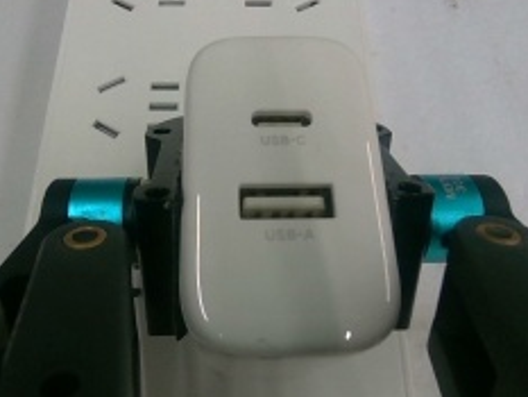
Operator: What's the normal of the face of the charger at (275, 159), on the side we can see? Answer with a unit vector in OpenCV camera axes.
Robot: [0.06, -0.41, -0.91]
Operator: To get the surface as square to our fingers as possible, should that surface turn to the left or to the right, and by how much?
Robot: turn it 2 degrees right
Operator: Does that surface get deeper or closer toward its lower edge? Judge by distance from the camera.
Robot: closer
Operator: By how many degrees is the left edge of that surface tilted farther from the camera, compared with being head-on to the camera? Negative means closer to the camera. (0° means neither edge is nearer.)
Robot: -5
